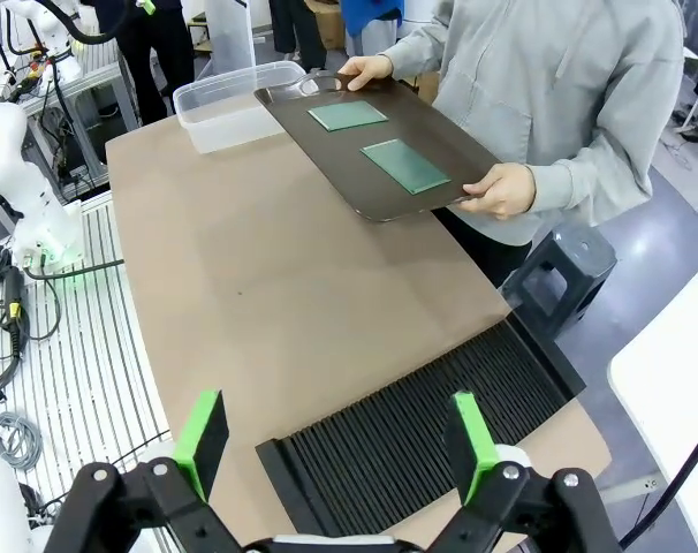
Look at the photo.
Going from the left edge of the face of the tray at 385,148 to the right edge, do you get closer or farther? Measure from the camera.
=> farther
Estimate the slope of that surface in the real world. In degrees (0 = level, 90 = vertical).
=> 6°
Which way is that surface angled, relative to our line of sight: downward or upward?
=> up
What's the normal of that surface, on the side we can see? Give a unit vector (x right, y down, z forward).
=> [0.10, -0.63, -0.77]
